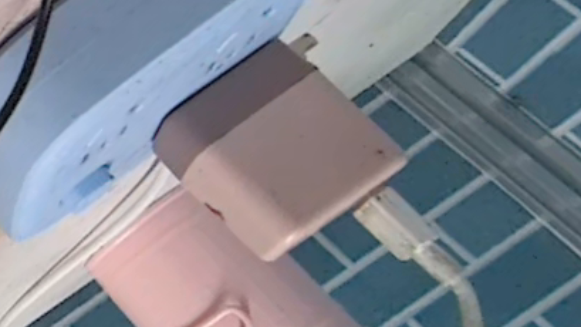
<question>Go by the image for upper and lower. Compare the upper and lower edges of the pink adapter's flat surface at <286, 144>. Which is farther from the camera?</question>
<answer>Upper.</answer>
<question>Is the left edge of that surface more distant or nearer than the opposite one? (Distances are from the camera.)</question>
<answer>Nearer.</answer>
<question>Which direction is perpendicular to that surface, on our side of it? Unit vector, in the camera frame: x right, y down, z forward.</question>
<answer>x=0.22, y=-0.28, z=-0.93</answer>
